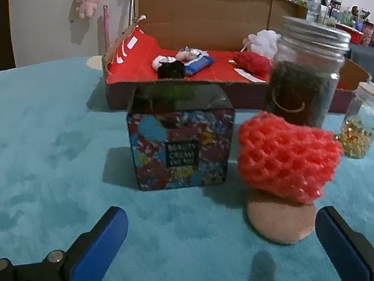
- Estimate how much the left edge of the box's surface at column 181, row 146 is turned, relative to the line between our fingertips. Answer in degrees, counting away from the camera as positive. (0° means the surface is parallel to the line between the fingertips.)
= -14
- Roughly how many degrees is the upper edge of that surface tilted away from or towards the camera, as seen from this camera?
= 37° towards
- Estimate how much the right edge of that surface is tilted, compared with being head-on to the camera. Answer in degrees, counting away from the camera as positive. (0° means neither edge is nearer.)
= 8
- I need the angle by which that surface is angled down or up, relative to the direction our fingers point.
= 22° down
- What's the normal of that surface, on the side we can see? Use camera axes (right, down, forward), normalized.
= x=0.13, y=0.58, z=-0.81
